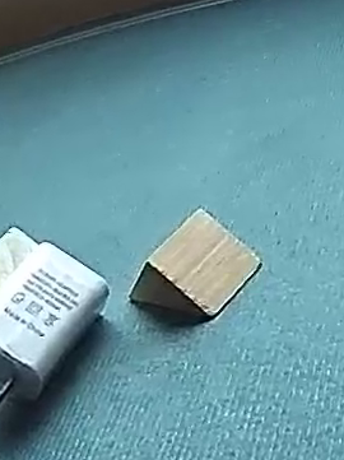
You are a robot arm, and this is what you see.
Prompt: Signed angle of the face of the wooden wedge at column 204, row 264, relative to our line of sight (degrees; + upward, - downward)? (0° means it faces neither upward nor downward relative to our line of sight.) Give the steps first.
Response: Normal (right, down, forward): [0.27, -0.47, -0.84]
Result: 27

